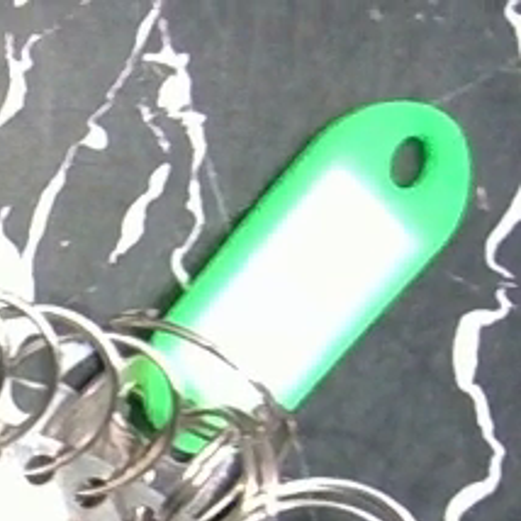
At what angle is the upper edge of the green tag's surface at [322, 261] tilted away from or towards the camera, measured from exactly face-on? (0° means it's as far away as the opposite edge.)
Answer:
Away from the camera by 1 degree
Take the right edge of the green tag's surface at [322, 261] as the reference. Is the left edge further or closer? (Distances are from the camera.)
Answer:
Closer
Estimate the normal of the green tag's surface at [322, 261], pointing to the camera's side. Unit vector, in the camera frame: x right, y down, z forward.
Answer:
x=0.61, y=-0.02, z=-0.80
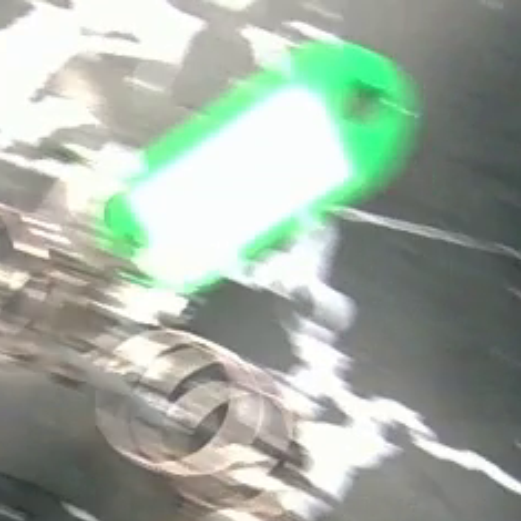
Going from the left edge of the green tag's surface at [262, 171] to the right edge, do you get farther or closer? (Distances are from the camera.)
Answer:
Farther
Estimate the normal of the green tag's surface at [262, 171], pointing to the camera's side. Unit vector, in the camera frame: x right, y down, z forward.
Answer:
x=0.14, y=0.02, z=-0.99
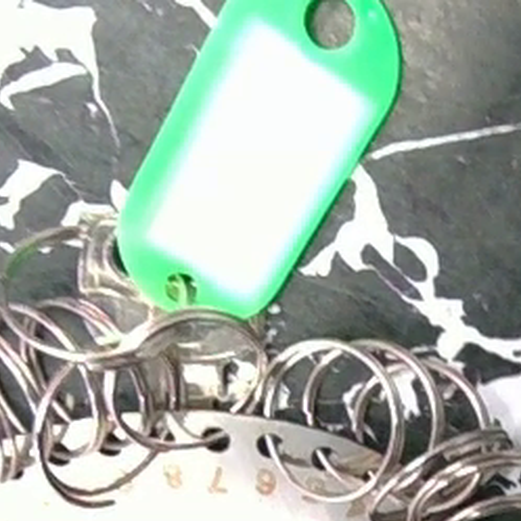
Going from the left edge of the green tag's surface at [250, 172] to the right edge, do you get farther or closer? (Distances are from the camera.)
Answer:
Closer
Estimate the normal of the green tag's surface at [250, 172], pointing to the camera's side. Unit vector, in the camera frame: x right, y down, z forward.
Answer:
x=-0.26, y=0.22, z=-0.94
